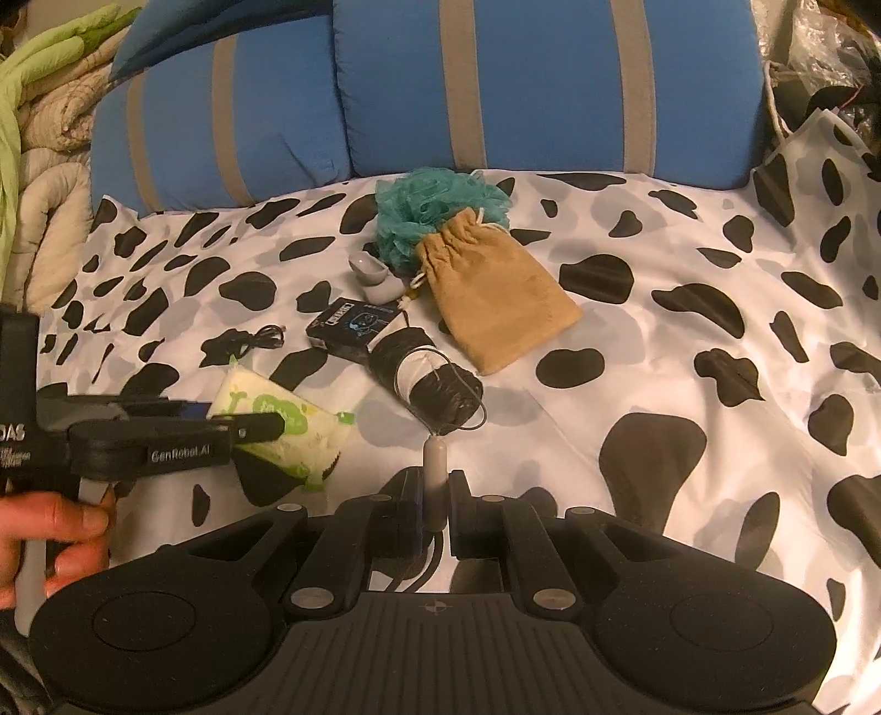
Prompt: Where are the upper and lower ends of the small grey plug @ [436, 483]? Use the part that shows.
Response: [436, 435] and [435, 532]

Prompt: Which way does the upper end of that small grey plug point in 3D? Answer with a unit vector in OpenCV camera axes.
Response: (0.00, -0.79, 0.62)

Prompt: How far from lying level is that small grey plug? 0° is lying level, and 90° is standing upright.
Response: 2°

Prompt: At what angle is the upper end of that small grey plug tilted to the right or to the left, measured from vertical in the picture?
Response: 0°

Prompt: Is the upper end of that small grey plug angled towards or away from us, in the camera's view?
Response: away from us

